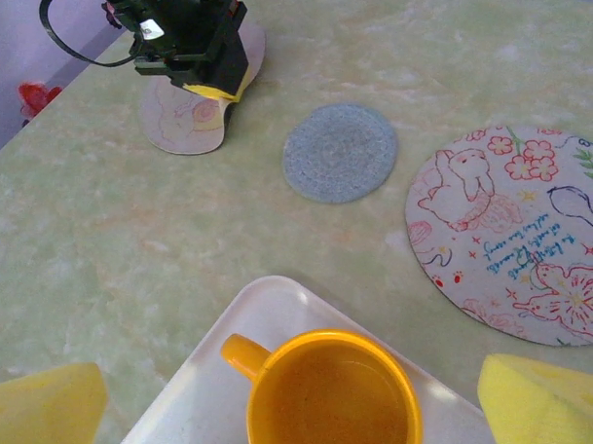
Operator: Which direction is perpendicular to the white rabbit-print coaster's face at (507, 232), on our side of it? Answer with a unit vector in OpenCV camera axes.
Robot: x=-0.22, y=-0.43, z=-0.88
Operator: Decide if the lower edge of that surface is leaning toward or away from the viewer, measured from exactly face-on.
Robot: Toward the viewer
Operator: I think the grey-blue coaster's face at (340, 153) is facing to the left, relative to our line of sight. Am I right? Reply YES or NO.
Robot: YES
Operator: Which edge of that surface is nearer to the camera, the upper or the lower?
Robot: The lower edge
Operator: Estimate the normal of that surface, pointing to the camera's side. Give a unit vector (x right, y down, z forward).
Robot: x=-0.23, y=-0.44, z=-0.87
